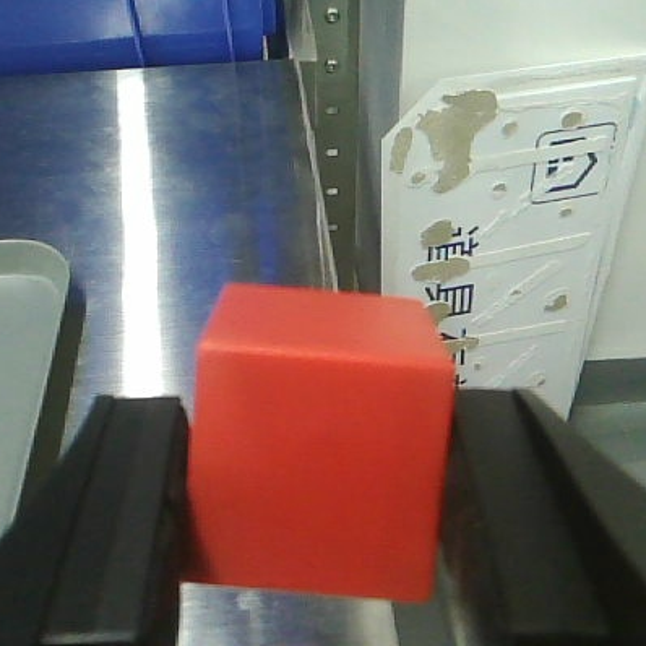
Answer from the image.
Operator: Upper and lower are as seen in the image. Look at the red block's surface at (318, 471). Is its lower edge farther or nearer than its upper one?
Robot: Farther.
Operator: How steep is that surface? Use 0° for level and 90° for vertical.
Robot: 62°.
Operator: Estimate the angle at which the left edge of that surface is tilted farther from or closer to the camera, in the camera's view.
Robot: 1° closer.
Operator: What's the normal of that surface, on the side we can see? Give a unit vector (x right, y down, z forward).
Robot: x=0.02, y=0.30, z=-0.95
